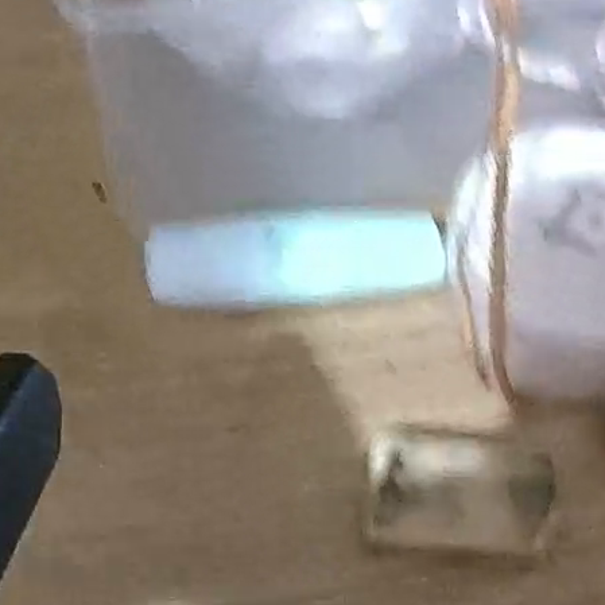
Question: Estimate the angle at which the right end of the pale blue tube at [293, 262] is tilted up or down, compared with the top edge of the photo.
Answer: 5 degrees up.

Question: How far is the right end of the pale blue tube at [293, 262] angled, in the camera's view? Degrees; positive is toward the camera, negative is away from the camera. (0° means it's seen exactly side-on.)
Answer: -8

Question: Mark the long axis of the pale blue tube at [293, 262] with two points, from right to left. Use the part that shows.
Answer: [445, 248] and [142, 274]

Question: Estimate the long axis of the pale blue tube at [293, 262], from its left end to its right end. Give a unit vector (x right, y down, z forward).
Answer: (0.99, -0.09, 0.14)

